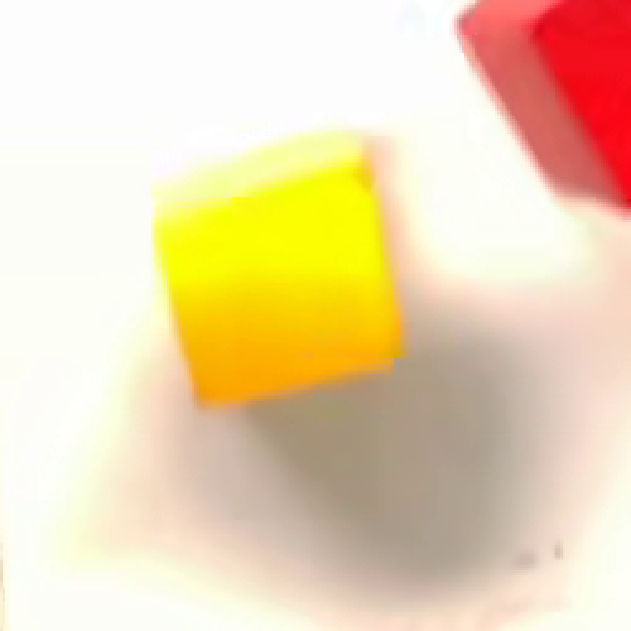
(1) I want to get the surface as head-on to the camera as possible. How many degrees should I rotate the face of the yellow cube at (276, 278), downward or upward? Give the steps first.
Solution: Normal (right, down, forward): (0.15, 0.30, -0.94)
Result: turn it 16 degrees up
